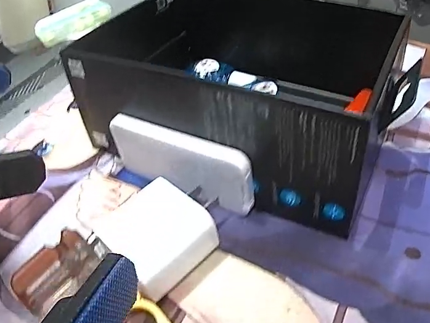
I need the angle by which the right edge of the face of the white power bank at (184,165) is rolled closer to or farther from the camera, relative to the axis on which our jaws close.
23° closer
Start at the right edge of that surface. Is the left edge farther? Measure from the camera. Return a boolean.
true
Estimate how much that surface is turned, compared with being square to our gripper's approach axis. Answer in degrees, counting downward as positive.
25
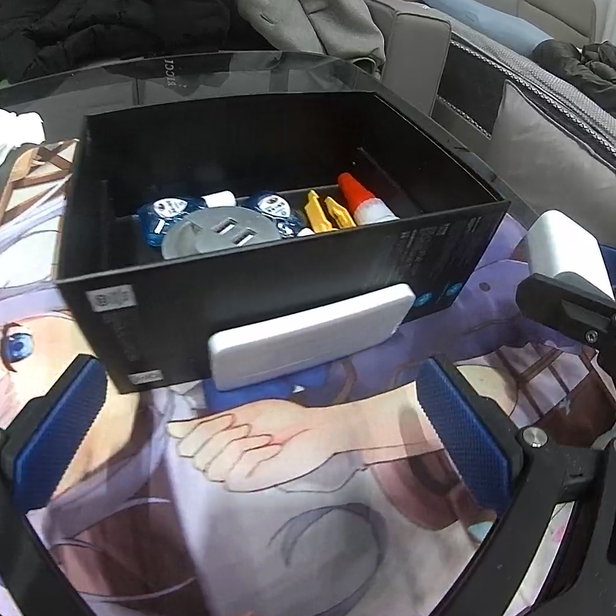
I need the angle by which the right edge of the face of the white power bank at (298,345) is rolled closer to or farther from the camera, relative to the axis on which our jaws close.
18° farther
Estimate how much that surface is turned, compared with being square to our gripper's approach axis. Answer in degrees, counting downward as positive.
28
